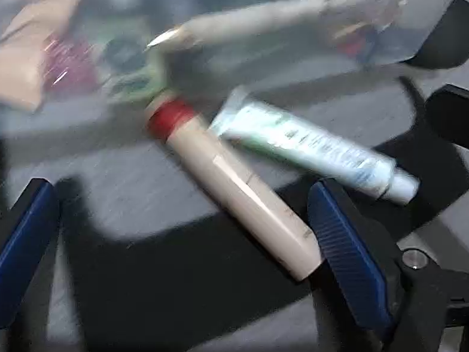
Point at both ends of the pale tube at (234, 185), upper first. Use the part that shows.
(153, 101) and (317, 267)

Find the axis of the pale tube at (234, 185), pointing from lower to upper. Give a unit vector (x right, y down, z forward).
[-0.69, -0.70, 0.18]

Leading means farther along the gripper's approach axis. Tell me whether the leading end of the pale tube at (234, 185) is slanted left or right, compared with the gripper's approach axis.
left

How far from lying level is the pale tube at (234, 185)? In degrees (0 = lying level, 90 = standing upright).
1 degree

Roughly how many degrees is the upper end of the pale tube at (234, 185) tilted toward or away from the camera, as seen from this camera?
away from the camera by 11 degrees

